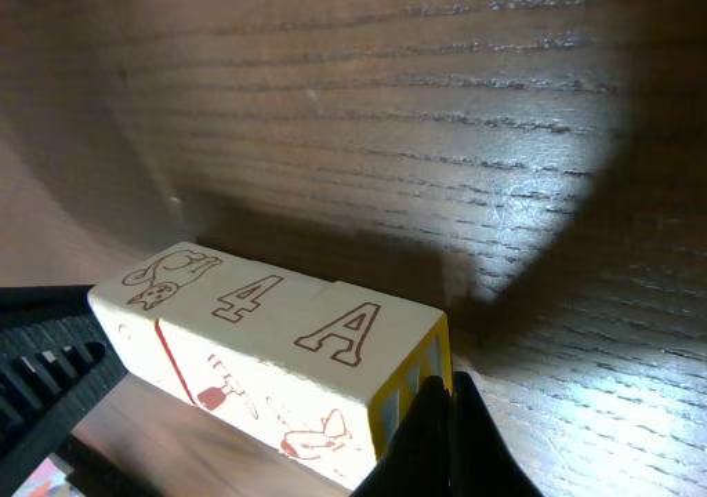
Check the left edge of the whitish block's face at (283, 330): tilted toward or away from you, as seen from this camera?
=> away
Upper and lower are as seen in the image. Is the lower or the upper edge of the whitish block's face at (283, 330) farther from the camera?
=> upper
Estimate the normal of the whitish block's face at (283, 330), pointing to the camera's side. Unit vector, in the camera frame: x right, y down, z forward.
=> (-0.16, -0.85, -0.49)
